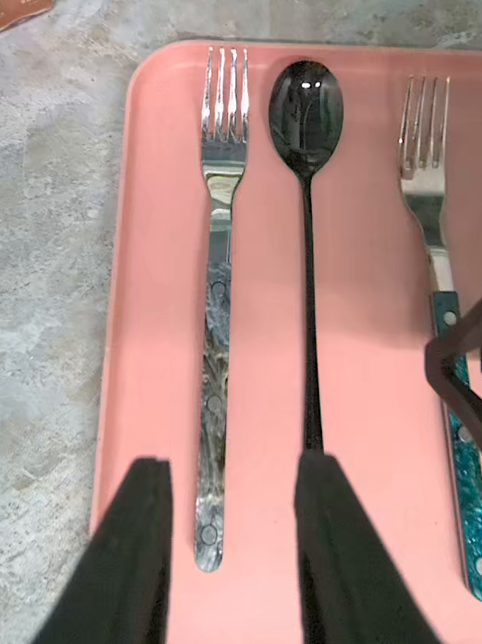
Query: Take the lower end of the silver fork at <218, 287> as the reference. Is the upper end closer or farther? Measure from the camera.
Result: Farther
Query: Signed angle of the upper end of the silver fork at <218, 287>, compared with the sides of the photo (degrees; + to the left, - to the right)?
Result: -2
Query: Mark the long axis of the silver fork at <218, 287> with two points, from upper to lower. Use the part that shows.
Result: <227, 47> and <207, 571>
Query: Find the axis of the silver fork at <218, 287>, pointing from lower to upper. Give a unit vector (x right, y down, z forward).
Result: [0.02, -0.99, 0.16]
